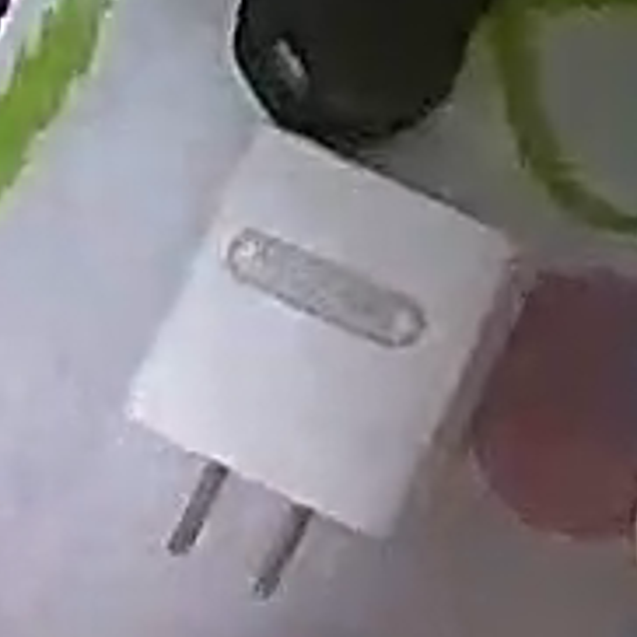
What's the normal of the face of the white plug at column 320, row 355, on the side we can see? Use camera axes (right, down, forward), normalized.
[-0.24, -0.08, -0.97]

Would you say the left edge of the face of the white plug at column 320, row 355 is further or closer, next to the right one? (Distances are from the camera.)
Further

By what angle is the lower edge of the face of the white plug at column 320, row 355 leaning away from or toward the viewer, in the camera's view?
Toward by 3 deg

